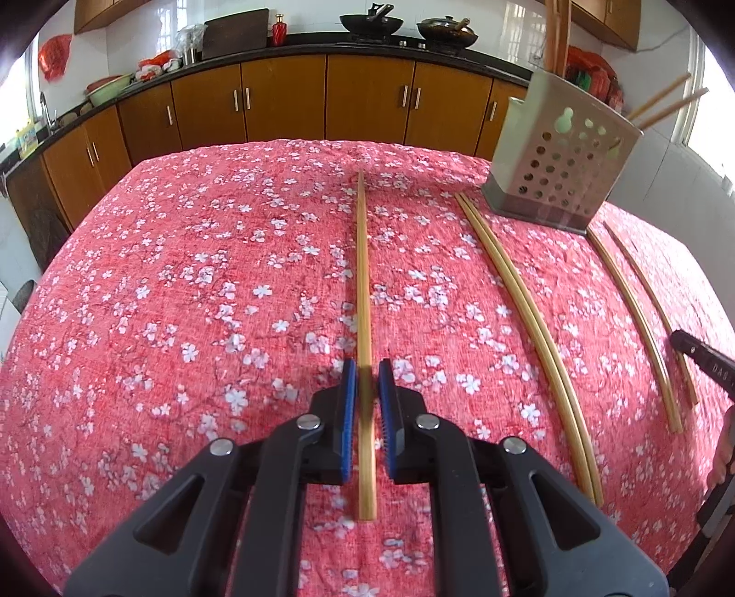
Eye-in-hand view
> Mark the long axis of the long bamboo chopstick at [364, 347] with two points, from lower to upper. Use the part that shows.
[368, 521] and [361, 171]
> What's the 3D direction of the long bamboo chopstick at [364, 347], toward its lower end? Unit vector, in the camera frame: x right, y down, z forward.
(0.02, 0.78, -0.63)
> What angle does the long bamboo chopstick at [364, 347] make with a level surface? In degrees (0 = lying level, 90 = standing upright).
0°
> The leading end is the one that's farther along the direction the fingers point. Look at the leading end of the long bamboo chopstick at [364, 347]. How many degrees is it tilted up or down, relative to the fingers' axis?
36° up
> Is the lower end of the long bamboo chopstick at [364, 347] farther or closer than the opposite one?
closer
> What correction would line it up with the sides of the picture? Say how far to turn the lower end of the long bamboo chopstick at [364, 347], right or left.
turn it 1° left
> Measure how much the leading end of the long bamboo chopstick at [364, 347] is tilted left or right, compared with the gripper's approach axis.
1° left
